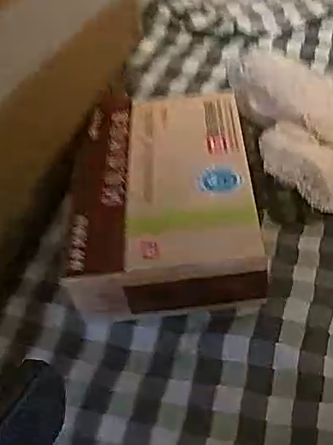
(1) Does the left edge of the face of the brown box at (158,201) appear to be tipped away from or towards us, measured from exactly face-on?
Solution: away
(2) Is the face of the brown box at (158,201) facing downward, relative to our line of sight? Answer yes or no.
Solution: no
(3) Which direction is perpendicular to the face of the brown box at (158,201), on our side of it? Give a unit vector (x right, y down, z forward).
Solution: [-0.13, -0.65, -0.75]
